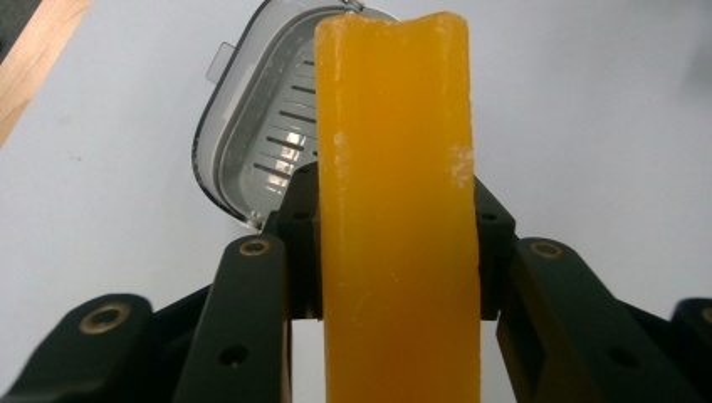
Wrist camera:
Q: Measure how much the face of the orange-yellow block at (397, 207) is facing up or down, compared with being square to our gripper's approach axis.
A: Up by 19°.
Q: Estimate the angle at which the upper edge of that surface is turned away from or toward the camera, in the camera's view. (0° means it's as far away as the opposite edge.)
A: 0°.
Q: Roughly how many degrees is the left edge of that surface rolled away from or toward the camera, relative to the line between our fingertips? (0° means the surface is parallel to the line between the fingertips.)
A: Toward by 1°.
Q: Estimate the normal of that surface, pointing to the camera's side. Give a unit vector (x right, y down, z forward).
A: x=0.01, y=-0.02, z=-1.00
